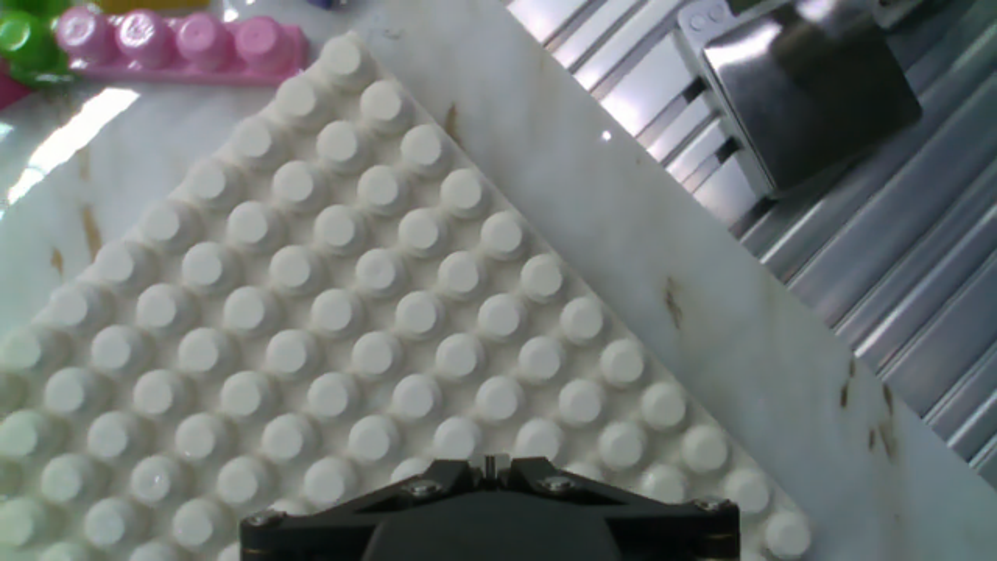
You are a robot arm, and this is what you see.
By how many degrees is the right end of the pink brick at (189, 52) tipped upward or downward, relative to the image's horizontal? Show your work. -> Ends: right (306, 59); left (58, 44)
Result: downward by 3°
